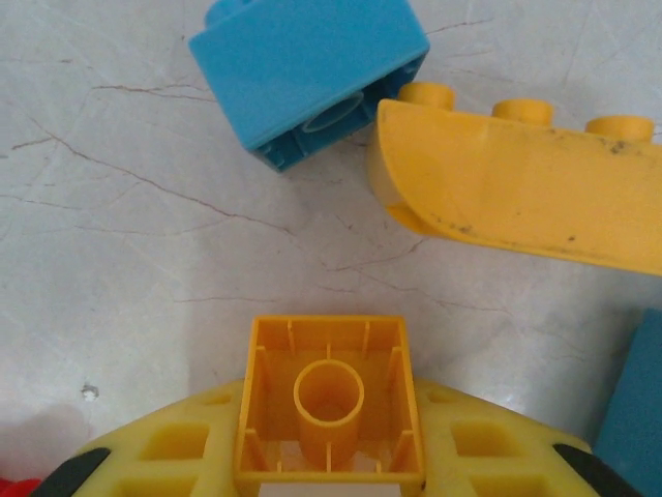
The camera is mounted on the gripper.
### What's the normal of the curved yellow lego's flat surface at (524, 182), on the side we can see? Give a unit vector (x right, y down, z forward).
x=-0.02, y=0.08, z=-1.00

